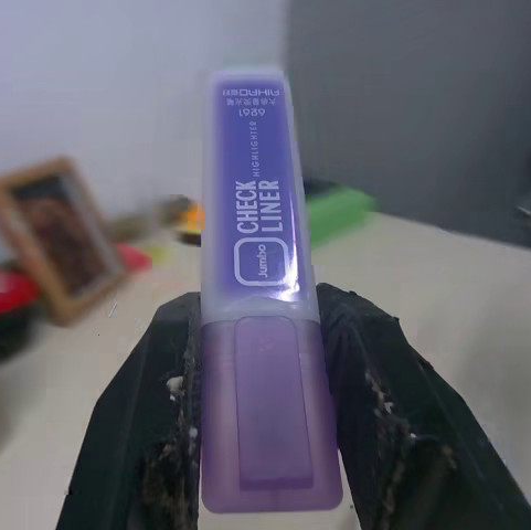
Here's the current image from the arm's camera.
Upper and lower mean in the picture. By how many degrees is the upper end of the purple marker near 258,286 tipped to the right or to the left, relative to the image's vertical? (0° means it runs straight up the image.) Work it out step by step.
Ends: upper 250,71; lower 267,511
Result: 2° left
